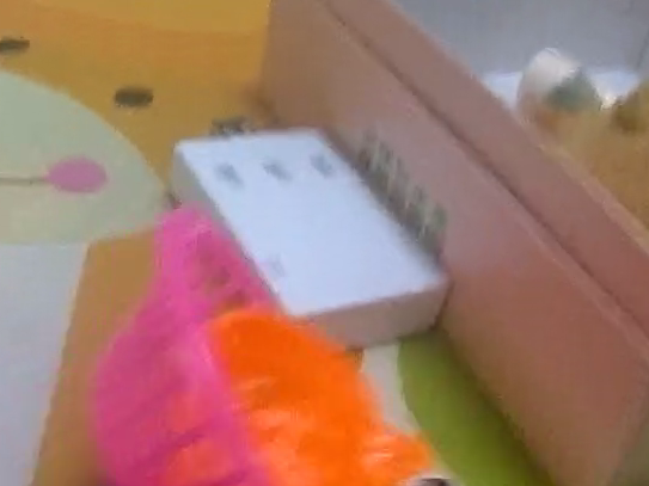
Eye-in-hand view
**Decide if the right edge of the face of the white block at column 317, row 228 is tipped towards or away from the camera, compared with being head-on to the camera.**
away from the camera

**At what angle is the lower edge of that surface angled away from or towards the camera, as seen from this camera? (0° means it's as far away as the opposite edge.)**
towards the camera by 53 degrees

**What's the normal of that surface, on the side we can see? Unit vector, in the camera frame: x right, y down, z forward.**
(0.20, -0.77, -0.61)

